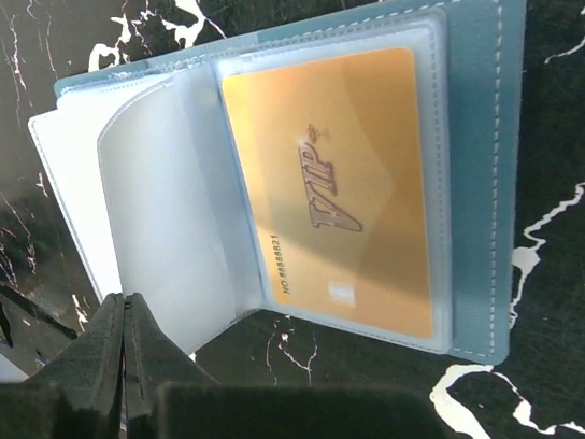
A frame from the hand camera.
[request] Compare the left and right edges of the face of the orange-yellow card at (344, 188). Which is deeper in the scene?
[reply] Left.
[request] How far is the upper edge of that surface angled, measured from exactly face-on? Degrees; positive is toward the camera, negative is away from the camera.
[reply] 29
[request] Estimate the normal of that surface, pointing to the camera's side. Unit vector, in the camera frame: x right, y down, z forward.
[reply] [-0.38, 0.51, -0.77]
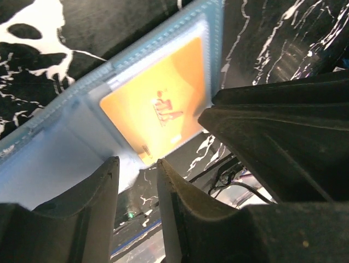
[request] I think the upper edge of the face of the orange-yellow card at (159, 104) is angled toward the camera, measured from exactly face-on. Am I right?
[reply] Yes.
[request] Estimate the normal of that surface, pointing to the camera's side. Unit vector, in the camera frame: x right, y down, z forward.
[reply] [0.59, 0.67, -0.46]
